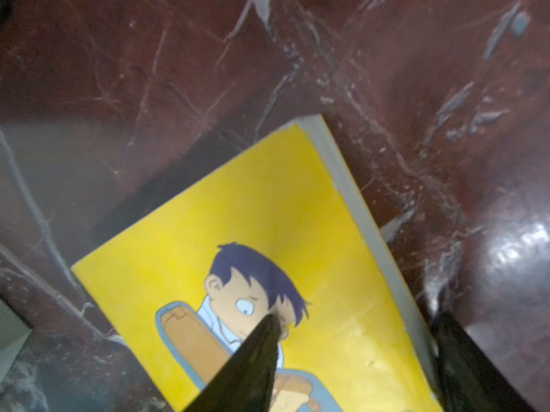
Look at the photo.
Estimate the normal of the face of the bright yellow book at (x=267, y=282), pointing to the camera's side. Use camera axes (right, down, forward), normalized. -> x=-0.48, y=0.35, z=-0.80
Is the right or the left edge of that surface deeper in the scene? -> Left.
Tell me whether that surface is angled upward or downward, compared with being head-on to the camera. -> Down.
